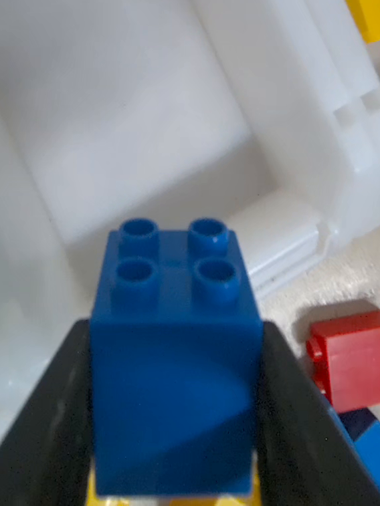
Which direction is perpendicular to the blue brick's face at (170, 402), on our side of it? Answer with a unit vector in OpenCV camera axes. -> x=0.03, y=0.40, z=-0.91
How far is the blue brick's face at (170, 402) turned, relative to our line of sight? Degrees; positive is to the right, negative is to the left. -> 0
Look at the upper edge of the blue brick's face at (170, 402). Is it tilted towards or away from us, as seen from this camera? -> towards
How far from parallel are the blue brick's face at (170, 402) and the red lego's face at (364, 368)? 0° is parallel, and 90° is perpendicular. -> 11°
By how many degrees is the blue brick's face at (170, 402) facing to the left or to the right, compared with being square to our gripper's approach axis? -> 0°
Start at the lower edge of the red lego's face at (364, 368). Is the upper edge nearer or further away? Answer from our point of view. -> nearer
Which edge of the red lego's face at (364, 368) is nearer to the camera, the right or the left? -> left
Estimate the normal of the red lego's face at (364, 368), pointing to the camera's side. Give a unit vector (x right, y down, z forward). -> x=0.17, y=0.27, z=-0.95
